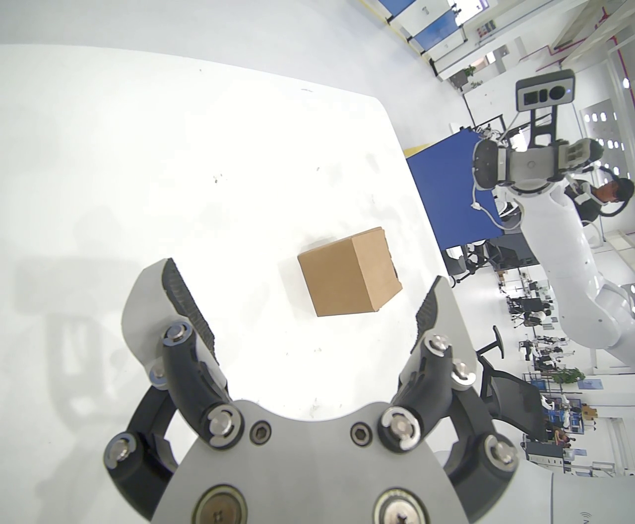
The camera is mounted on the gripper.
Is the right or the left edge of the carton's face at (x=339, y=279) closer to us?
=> right
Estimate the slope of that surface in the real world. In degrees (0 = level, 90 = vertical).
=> 80°
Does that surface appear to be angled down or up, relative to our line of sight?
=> down
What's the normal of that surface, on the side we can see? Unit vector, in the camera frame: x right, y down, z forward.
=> [-0.47, 0.23, -0.85]
